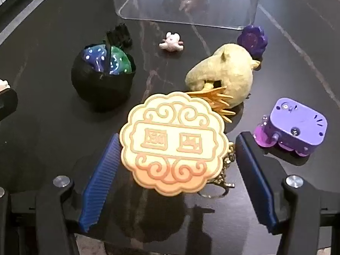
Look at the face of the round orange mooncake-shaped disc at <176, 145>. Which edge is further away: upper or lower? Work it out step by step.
Normal (right, down, forward): x=0.00, y=-0.34, z=-0.94
Result: the upper edge

